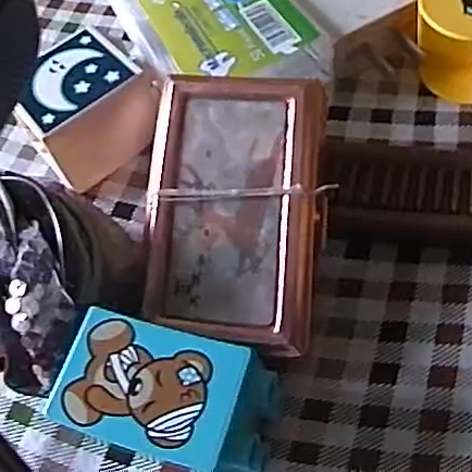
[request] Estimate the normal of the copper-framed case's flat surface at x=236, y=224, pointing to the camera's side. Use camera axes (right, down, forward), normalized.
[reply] x=-0.30, y=-0.20, z=-0.93
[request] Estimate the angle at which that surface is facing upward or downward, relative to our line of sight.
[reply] Upward by 13 deg.
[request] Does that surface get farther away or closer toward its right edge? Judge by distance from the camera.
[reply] Closer.
